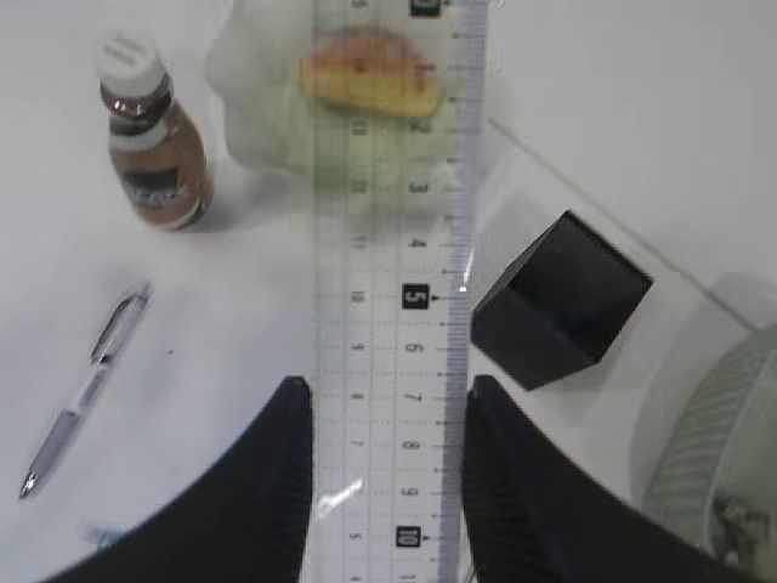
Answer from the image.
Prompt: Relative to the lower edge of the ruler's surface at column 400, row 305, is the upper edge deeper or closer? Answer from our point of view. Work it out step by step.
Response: Normal (right, down, forward): [0.02, 0.30, -0.95]
Result: Closer.

